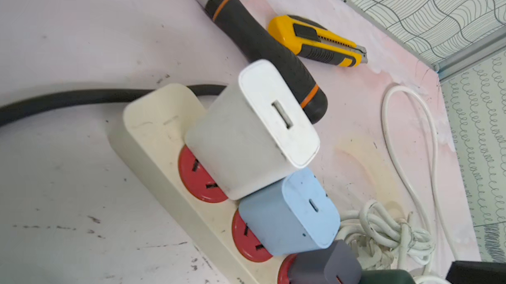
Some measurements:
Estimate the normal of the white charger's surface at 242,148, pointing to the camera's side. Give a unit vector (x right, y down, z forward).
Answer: (-0.59, 0.47, -0.66)
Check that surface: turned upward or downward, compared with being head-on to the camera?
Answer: downward
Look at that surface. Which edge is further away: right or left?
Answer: the left edge
